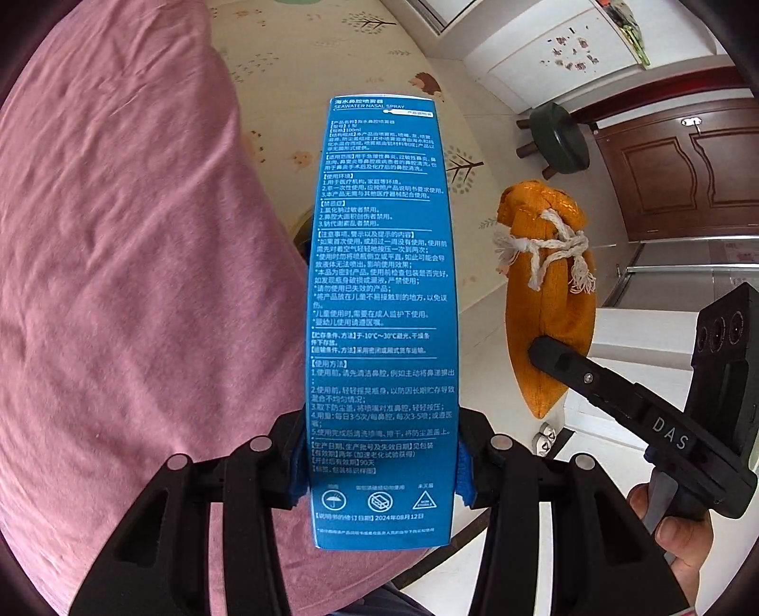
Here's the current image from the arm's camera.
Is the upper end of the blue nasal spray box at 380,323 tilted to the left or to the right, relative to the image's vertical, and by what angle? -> 0°
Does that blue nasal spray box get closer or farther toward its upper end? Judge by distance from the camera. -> farther
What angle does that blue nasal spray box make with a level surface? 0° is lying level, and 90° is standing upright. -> 7°
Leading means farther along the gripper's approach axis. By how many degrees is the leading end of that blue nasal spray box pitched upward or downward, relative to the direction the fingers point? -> upward by 66°
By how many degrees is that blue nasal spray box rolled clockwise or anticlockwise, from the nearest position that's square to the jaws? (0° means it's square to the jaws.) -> 0°
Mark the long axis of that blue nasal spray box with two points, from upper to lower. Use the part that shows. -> 382,94 and 379,552
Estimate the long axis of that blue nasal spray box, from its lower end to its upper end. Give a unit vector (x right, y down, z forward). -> x=0.01, y=-0.98, z=0.18
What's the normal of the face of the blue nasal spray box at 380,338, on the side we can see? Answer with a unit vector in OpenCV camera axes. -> x=0.05, y=-0.18, z=-0.98
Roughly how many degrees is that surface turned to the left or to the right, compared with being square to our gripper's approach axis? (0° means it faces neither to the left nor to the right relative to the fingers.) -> to the right by 2°
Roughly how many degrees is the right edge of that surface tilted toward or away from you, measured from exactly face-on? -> away from me by 3°
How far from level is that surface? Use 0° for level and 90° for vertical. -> 24°
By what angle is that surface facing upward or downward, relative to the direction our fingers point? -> upward by 24°
